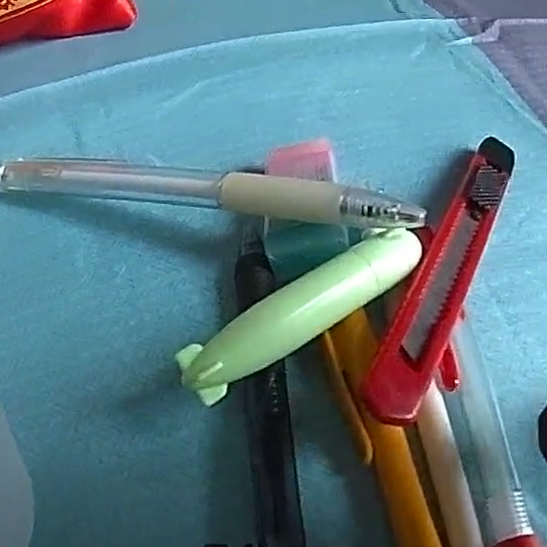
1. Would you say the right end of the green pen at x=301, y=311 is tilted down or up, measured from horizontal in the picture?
up
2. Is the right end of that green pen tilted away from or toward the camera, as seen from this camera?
away
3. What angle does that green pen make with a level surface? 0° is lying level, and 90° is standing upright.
1°
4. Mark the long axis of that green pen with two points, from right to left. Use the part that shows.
x=418, y=238 and x=185, y=387
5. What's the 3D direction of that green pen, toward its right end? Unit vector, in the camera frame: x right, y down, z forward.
x=0.78, y=-0.47, z=0.42
